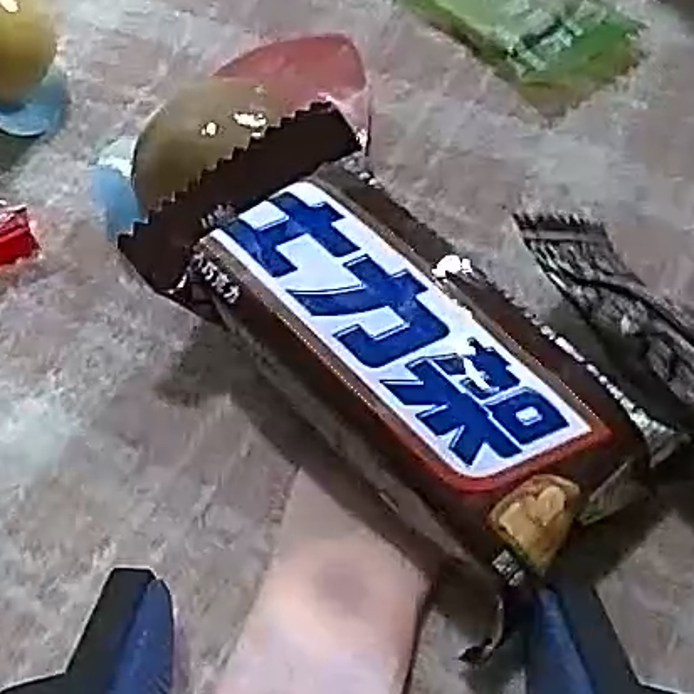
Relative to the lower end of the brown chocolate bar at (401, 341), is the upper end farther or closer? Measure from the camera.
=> farther
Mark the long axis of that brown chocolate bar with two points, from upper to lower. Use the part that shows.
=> (206, 145) and (594, 539)
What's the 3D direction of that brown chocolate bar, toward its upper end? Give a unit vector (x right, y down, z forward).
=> (-0.61, -0.64, 0.47)
